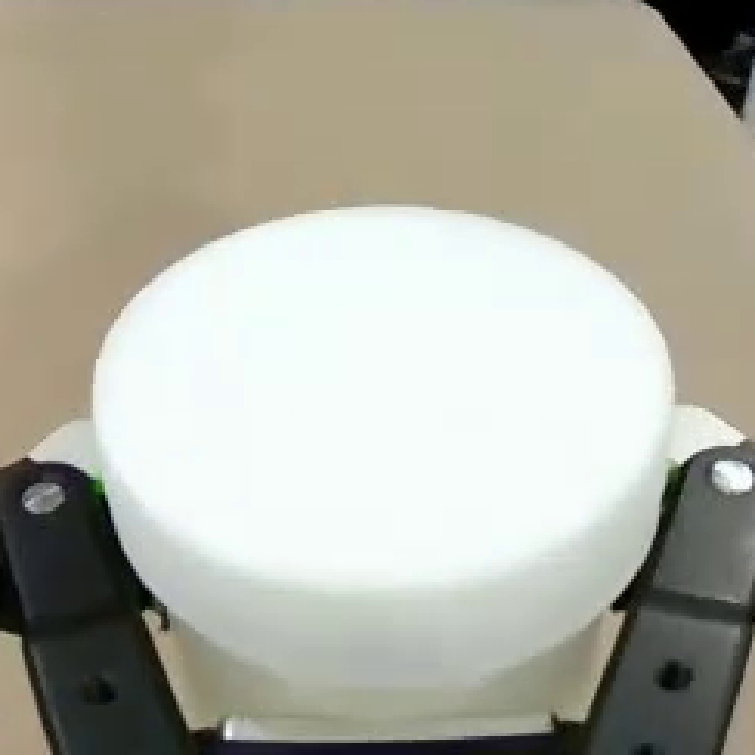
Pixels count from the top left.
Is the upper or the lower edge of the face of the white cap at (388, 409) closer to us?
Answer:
Lower.
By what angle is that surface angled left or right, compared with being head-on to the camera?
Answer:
2 degrees left.
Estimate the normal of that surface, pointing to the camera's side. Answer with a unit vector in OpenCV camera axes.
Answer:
x=-0.04, y=-0.73, z=-0.68
